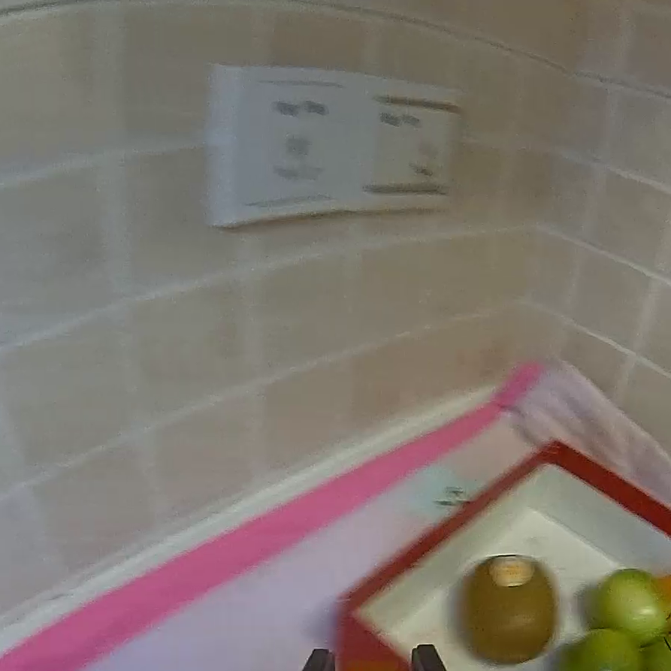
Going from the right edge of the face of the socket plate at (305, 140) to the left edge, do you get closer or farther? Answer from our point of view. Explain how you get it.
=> Normal (right, down, forward): x=0.63, y=0.34, z=-0.70
Result: Closer.
